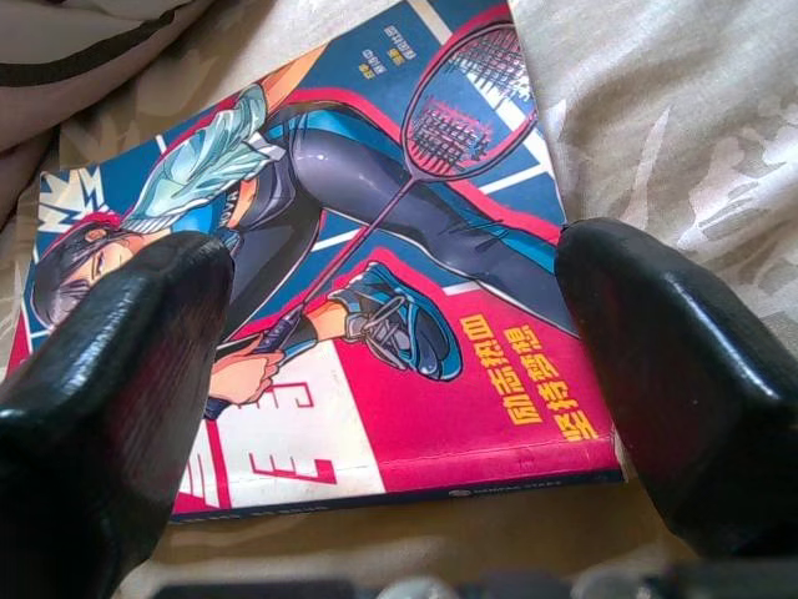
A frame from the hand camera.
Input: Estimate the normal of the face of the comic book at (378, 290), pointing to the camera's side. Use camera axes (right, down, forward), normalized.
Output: [-0.45, -0.37, -0.81]
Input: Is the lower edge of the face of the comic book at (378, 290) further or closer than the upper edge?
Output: closer
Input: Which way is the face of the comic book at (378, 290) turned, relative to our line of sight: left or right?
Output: left
